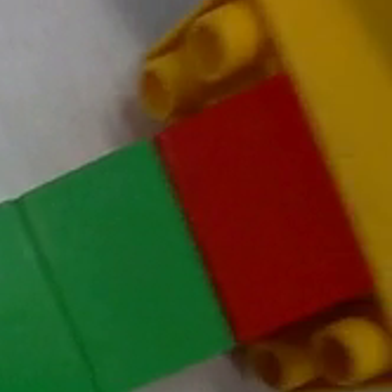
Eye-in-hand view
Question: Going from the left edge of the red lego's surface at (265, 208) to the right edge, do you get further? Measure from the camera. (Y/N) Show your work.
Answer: Normal (right, down, forward): (0.41, -0.23, -0.88)
Result: Y

